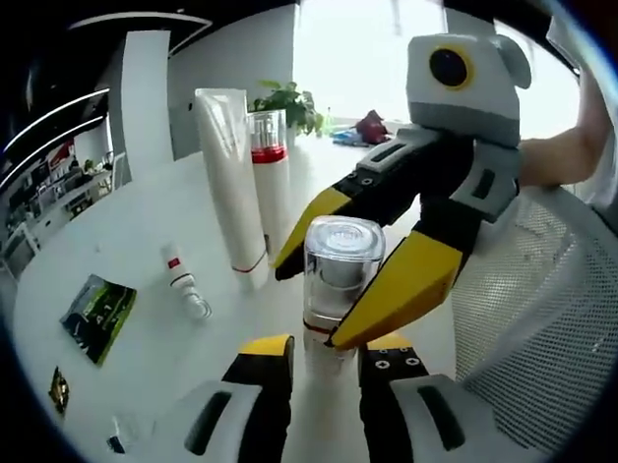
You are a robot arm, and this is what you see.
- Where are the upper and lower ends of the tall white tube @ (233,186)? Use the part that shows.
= (220,83) and (260,288)
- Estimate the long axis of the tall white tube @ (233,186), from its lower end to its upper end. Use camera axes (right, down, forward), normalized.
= x=-0.07, y=-0.86, z=-0.51
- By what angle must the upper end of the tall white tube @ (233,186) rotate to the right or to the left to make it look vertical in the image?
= turn it right by 11°
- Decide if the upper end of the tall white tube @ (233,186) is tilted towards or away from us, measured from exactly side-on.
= towards
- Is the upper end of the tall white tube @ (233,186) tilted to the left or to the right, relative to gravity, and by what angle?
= left by 2°
